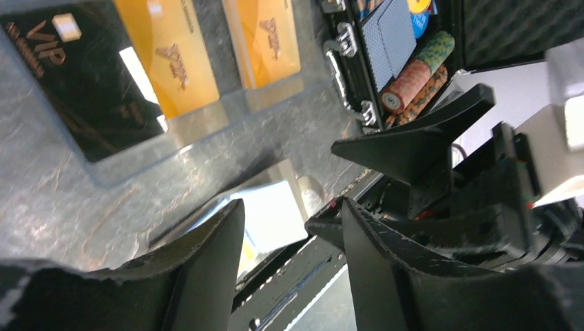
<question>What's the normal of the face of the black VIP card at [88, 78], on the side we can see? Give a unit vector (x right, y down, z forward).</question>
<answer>[0.66, 0.30, -0.69]</answer>
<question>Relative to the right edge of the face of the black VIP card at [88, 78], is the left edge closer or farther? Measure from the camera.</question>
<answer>Closer.</answer>
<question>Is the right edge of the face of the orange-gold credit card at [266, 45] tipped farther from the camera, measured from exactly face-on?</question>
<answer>Yes.</answer>
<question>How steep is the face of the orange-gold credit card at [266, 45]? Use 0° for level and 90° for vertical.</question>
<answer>1°.</answer>
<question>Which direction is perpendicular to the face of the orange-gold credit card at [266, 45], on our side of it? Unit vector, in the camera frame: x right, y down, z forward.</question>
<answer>[0.65, 0.30, -0.70]</answer>
